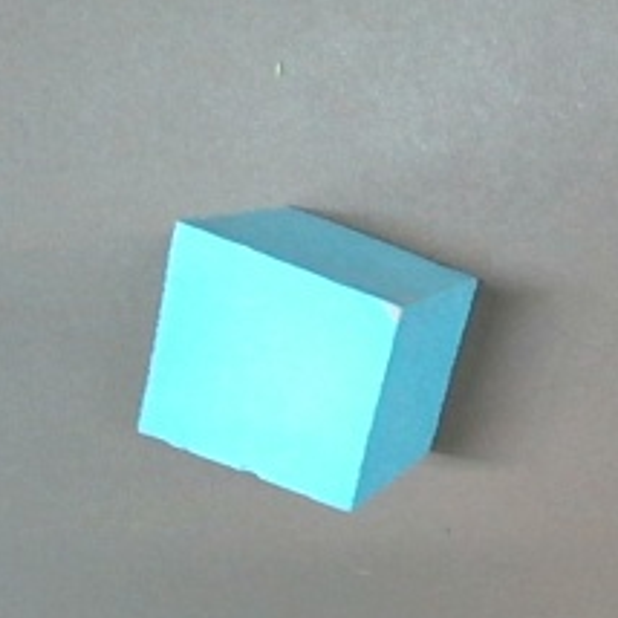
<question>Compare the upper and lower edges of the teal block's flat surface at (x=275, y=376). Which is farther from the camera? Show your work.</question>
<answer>Normal (right, down, forward): x=-0.43, y=0.16, z=-0.89
Result: lower</answer>
